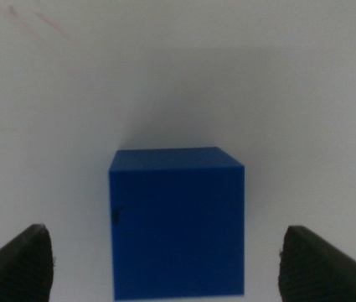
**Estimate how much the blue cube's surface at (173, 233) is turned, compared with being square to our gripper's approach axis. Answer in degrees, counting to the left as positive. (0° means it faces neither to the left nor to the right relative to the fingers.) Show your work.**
Normal (right, down, forward): x=0.07, y=0.14, z=-0.99
Fingers: x=-0.07, y=-0.35, z=0.94
Result: 0

